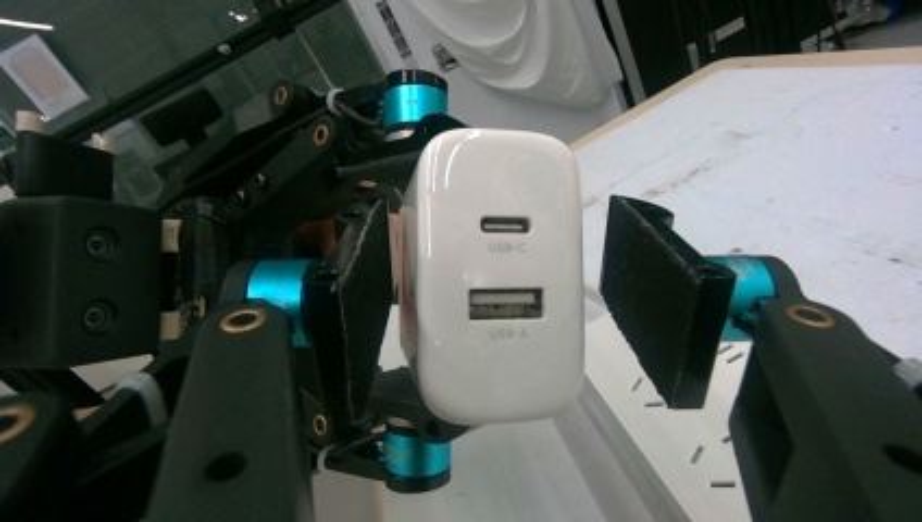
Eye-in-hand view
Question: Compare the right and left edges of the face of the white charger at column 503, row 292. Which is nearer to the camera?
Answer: the left edge

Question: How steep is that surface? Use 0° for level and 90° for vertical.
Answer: 68 degrees

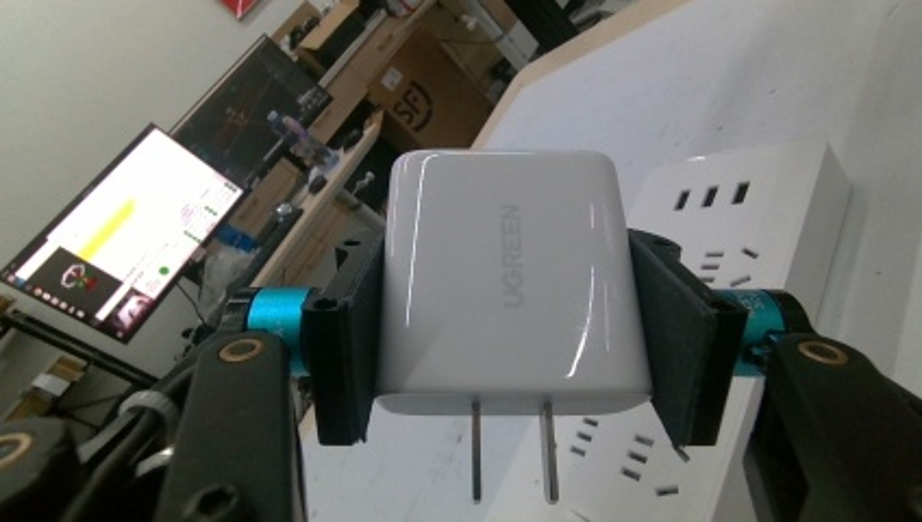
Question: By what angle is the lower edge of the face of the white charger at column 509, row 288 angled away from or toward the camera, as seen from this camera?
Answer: toward the camera by 21 degrees

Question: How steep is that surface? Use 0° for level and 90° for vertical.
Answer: 48 degrees

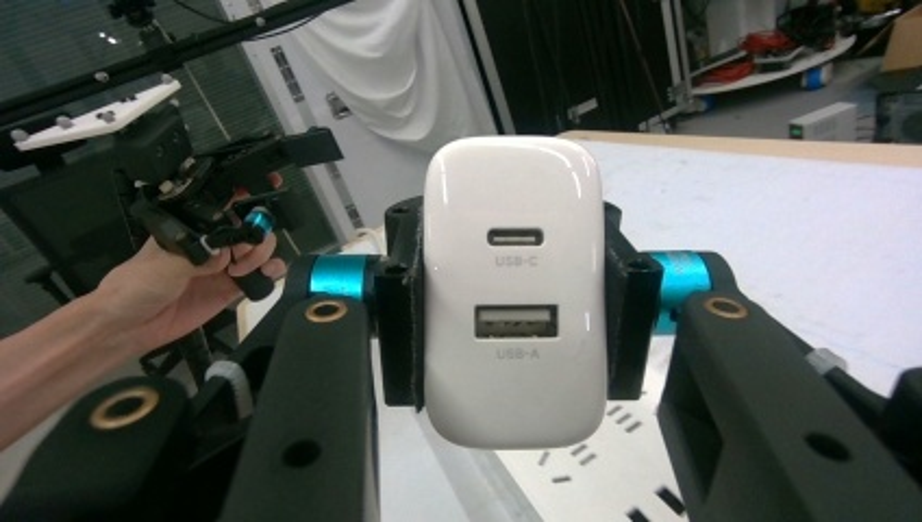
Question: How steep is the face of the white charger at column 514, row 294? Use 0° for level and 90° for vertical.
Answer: 60 degrees

